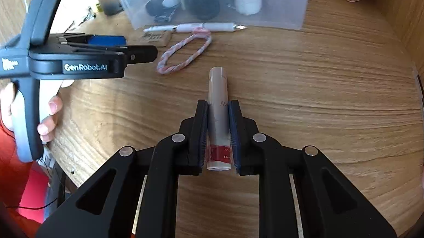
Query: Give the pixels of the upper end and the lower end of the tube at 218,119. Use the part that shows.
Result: 216,66 and 220,171
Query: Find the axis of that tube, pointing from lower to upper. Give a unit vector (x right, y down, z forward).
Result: x=-0.01, y=-0.90, z=0.44
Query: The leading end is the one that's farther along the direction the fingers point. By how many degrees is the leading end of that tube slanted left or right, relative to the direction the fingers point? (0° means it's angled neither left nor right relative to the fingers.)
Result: 2 degrees left.
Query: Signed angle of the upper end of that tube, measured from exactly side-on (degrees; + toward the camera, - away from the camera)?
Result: -29
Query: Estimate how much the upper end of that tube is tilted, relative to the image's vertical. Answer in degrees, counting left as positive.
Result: 2
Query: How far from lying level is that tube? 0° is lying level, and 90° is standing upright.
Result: 1 degree.
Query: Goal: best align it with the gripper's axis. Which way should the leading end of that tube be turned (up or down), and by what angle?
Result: Turn it 31 degrees down.
